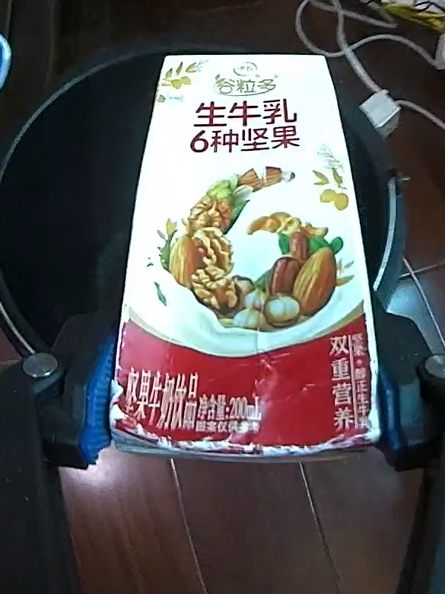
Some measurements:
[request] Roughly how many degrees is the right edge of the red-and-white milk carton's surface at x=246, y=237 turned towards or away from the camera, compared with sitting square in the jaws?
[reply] towards by 3°
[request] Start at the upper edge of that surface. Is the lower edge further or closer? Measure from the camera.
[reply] closer
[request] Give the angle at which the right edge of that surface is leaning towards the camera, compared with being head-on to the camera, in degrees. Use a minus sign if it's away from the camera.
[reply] 3
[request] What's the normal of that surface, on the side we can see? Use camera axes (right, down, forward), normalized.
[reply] x=-0.08, y=-0.39, z=-0.92
